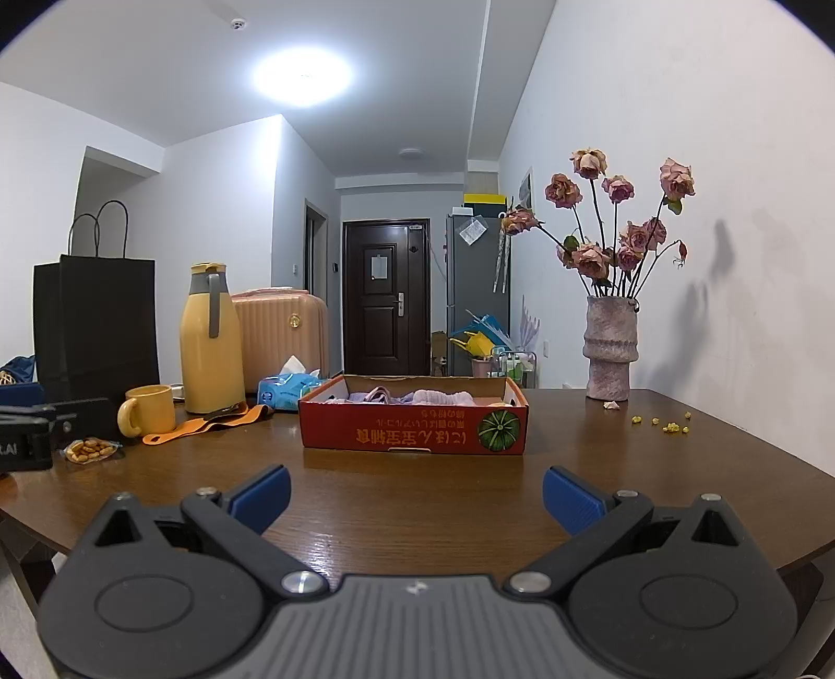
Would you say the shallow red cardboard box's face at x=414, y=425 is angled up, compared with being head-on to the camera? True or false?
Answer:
false
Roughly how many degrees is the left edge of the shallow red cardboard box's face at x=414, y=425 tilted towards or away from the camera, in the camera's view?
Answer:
7° away
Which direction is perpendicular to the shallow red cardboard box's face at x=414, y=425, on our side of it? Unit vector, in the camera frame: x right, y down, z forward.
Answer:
[-0.11, 0.12, -0.99]
